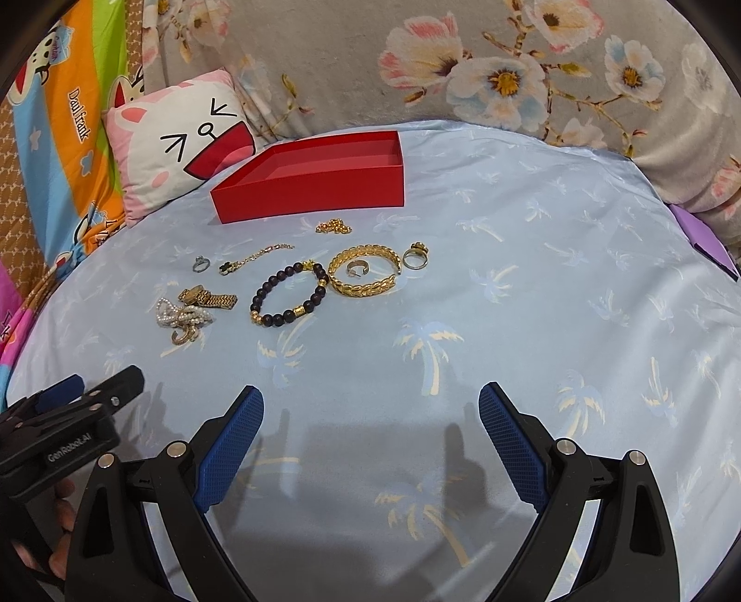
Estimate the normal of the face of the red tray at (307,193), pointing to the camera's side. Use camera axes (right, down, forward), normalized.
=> x=-0.06, y=0.69, z=-0.72
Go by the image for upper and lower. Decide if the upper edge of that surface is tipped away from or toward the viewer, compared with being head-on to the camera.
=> Toward
